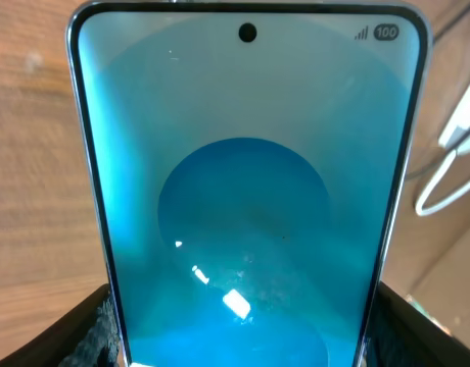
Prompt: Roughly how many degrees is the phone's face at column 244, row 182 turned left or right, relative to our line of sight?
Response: Right by 1 degree

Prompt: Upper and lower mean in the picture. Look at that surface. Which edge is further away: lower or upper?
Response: Lower

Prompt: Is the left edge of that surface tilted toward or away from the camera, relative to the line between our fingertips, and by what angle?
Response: Toward by 1 degree

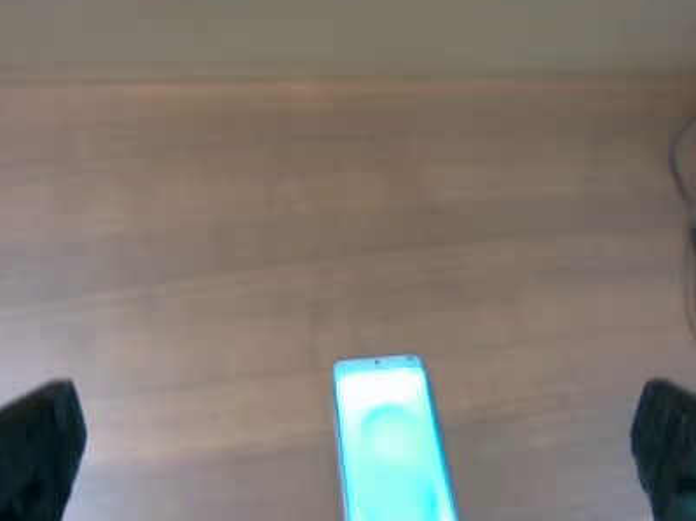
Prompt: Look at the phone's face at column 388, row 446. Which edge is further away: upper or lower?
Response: Upper

